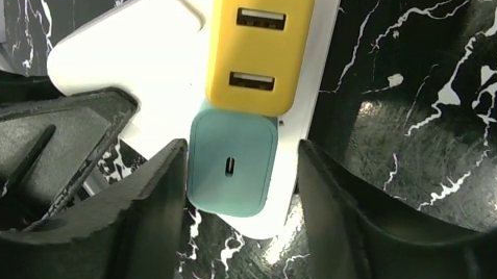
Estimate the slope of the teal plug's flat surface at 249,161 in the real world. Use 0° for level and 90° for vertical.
35°
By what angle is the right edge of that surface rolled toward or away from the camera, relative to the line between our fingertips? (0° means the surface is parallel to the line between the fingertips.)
8° toward
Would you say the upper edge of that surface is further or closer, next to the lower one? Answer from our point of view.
closer
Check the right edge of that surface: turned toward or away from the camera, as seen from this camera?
toward
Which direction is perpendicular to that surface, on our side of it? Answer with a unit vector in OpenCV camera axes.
[-0.13, 0.51, -0.85]
